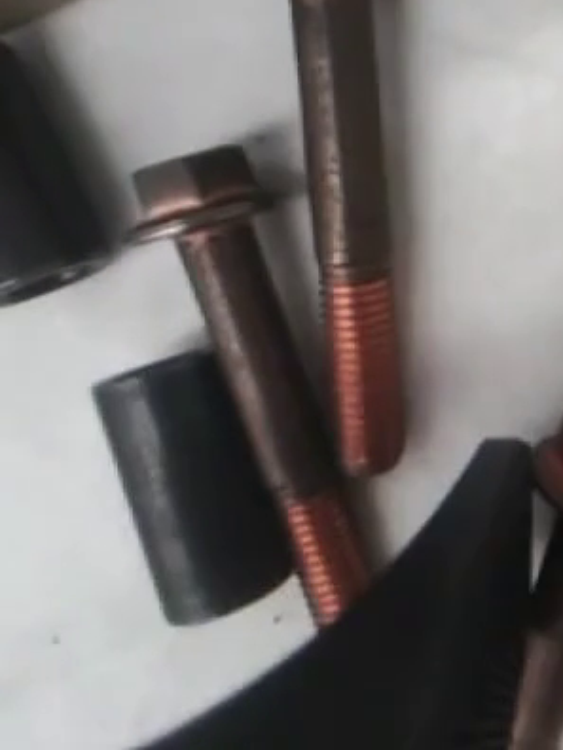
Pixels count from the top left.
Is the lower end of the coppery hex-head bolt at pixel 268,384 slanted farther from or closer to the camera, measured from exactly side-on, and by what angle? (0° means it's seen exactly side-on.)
10 degrees farther from the camera.

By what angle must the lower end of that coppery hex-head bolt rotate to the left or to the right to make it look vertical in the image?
Turn it 20 degrees to the left.

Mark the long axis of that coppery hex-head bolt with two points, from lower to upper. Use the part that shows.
349,613 and 185,156

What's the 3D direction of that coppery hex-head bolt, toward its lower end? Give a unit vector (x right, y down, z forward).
(0.33, 0.93, 0.16)

